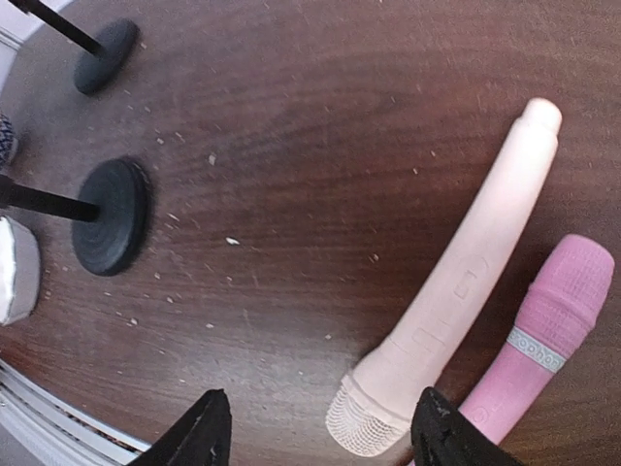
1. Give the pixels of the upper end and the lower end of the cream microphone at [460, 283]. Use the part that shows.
[548, 101] and [340, 445]
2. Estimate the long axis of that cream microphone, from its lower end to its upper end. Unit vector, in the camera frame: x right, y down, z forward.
(0.58, -0.81, 0.06)
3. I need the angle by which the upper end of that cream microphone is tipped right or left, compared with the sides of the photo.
right by 31 degrees
